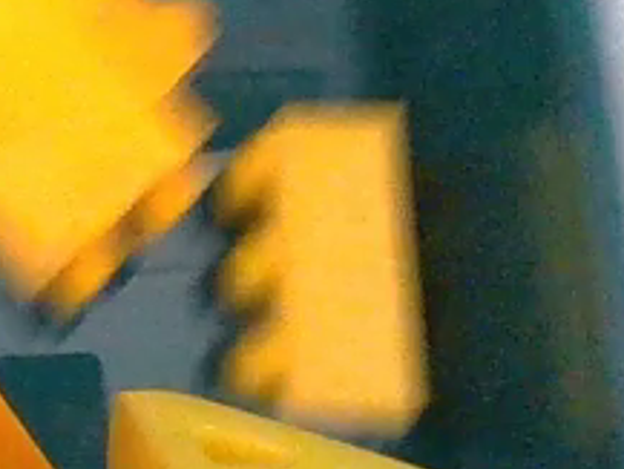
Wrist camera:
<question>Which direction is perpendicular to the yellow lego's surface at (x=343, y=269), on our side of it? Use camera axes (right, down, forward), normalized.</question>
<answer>x=0.26, y=-0.17, z=-0.95</answer>
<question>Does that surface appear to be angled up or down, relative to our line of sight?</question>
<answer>up</answer>
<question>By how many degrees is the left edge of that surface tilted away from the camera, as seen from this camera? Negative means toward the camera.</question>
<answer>-17</answer>
